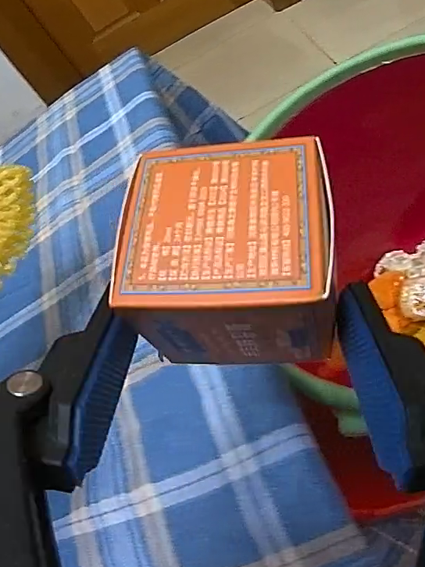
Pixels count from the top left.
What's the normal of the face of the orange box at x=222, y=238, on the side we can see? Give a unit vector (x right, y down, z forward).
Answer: (-0.24, -0.40, -0.89)
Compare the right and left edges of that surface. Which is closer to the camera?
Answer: right
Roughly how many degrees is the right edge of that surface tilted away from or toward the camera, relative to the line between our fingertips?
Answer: 12° toward
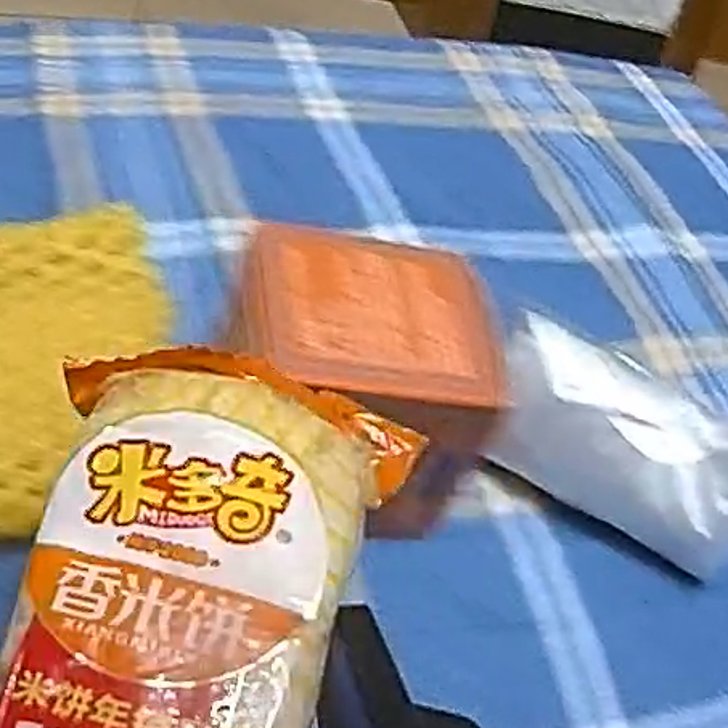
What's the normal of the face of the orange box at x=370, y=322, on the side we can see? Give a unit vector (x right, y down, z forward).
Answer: (0.30, -0.66, -0.69)
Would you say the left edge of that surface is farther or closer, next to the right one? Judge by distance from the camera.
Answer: closer
